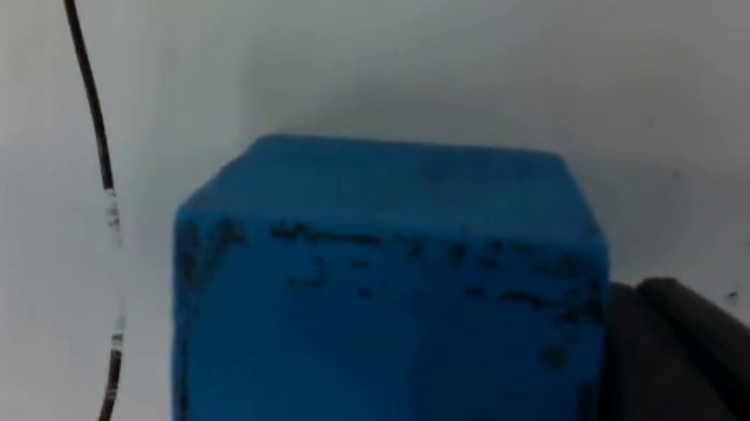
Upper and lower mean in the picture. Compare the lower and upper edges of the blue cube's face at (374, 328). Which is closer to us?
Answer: upper
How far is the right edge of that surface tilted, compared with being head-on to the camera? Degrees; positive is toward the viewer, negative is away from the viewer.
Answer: 11
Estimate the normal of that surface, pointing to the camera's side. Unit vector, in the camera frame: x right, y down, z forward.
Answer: x=-0.17, y=0.24, z=-0.96
